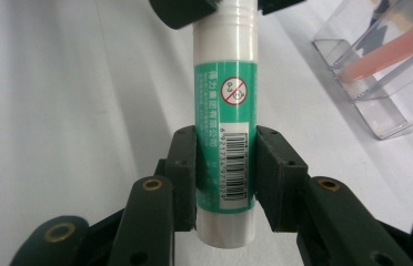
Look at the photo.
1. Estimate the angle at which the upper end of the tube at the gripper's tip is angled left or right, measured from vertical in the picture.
0°.
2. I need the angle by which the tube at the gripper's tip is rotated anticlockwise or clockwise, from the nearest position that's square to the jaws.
Anticlockwise by 1°.
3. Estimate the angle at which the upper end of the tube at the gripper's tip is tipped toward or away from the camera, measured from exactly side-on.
Toward by 5°.
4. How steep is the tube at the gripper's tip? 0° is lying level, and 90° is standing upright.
33°.
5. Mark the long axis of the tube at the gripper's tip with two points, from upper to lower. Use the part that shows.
column 225, row 0 and column 225, row 248
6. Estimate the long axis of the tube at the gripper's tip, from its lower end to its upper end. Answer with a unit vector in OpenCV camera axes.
[-0.01, -0.99, -0.10]
